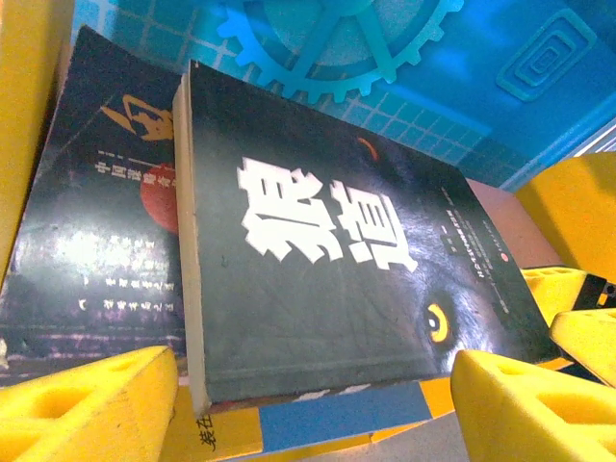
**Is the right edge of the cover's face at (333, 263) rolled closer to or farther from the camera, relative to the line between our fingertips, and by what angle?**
farther from the camera by 33°

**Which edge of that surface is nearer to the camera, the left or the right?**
the left edge

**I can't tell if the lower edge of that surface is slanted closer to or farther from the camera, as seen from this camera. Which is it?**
closer to the camera

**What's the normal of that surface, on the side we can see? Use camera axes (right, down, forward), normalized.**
(0.53, -0.52, -0.67)

